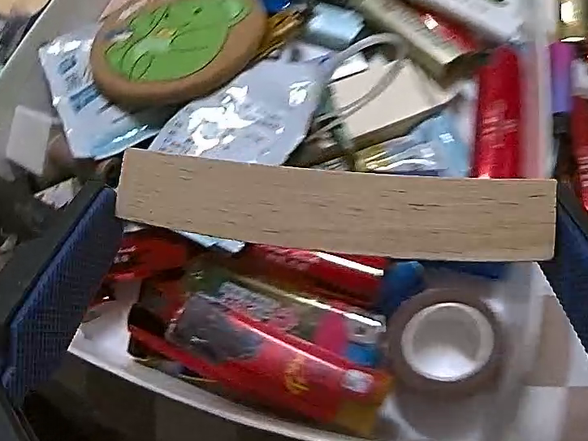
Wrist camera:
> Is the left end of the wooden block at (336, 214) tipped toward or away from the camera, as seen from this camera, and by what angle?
Away by 6 deg
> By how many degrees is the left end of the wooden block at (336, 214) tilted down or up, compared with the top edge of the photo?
Up by 5 deg
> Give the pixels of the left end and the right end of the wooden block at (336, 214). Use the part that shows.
(119, 183) and (555, 223)
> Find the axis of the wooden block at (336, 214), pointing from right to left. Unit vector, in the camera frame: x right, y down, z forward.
x=-0.98, y=-0.11, z=0.17
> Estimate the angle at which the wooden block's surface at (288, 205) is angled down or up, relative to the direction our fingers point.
Up by 35 deg
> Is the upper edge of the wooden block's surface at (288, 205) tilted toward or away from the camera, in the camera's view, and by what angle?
Away by 3 deg
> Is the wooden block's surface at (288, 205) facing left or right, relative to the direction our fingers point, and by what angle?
Left by 8 deg
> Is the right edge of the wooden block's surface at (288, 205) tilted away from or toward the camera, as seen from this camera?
Toward
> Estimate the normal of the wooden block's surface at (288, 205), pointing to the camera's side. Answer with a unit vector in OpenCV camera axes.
x=-0.18, y=-0.01, z=-0.98
